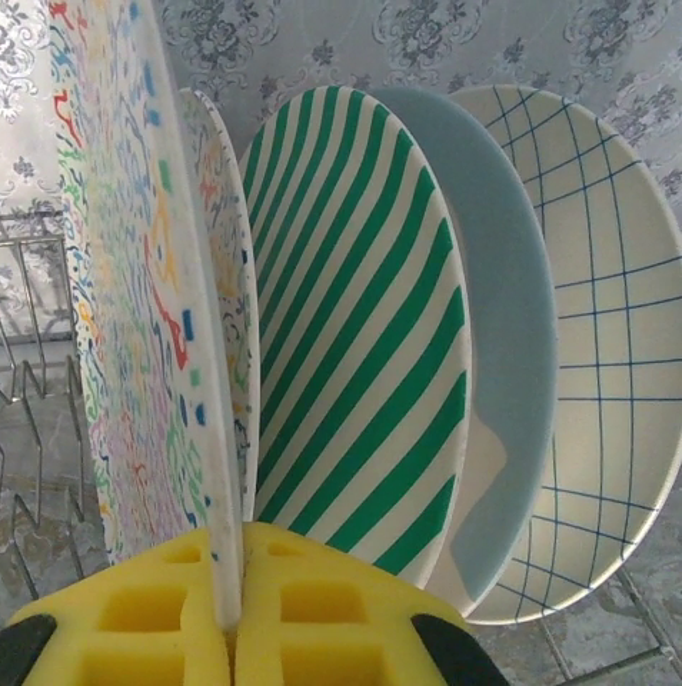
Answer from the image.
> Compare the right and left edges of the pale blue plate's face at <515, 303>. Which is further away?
the left edge
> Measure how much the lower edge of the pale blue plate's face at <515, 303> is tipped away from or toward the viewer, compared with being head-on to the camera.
5 deg toward the viewer
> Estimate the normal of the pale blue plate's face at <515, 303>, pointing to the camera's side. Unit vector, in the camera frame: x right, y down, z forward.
x=-0.84, y=-0.02, z=-0.55
